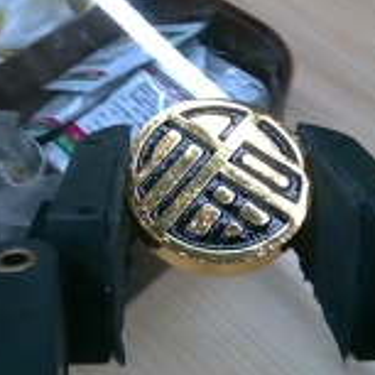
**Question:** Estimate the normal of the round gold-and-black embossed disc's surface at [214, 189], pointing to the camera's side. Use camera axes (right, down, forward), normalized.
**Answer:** x=-0.06, y=-0.48, z=-0.88

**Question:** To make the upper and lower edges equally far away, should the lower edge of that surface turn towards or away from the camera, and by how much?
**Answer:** Turn it 28 degrees away from the camera

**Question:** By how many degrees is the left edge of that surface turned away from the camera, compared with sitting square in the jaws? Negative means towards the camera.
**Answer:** 6

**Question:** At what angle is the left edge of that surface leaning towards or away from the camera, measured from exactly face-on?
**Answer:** 1 degree away

